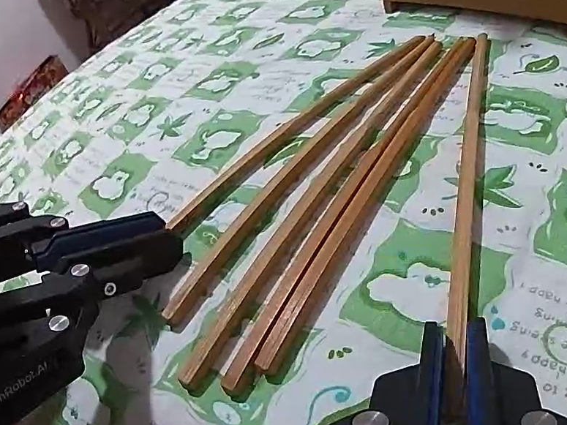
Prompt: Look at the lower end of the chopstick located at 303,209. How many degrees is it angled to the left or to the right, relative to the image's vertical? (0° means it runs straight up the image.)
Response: Left by 37°.

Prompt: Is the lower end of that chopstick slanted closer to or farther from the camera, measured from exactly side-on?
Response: Closer.

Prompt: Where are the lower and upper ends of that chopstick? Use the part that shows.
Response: 184,386 and 439,44

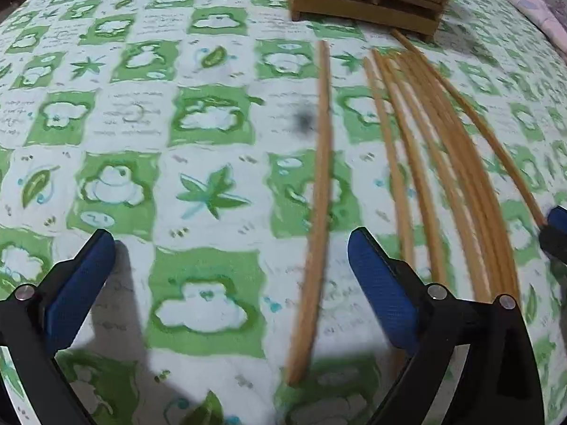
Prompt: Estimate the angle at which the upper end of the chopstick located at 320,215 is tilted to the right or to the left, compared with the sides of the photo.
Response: Right by 5°.

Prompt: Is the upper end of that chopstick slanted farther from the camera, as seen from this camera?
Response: Yep.

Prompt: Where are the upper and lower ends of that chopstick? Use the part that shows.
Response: 322,40 and 293,386

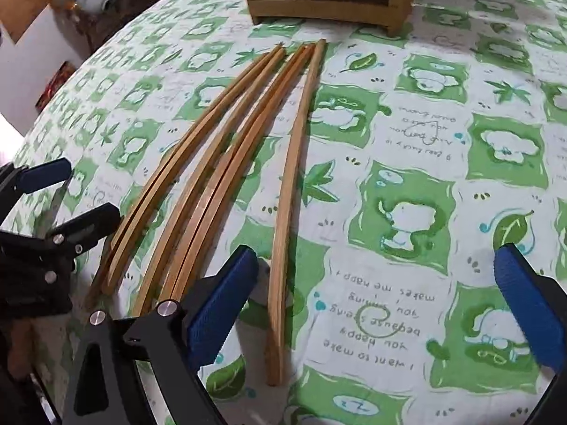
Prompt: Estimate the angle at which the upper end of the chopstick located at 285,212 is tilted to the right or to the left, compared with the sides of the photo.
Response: Right by 8°.

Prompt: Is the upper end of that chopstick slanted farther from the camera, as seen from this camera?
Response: Yep.

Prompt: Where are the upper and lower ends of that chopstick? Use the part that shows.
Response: 320,39 and 272,385

